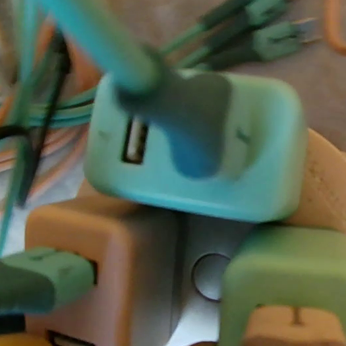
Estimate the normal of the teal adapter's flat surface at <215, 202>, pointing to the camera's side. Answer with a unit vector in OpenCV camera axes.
[-0.28, -0.02, -0.96]
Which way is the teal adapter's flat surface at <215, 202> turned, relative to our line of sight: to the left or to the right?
to the left
